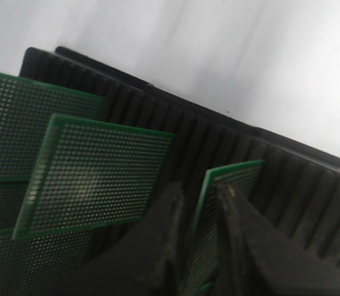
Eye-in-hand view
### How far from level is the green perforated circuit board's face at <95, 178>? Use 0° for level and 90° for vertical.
67 degrees

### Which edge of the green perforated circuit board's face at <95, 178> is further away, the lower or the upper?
the lower edge

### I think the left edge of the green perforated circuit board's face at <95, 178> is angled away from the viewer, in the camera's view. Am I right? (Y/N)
N

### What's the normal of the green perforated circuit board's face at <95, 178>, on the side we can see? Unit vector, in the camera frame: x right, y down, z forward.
x=0.66, y=0.35, z=-0.67

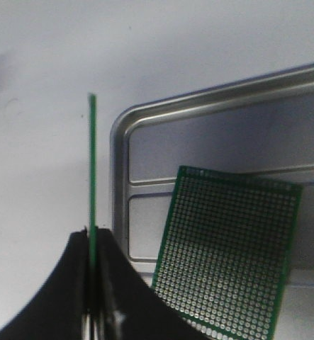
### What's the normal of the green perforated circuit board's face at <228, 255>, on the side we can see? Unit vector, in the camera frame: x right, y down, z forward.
x=-0.37, y=-0.21, z=-0.90

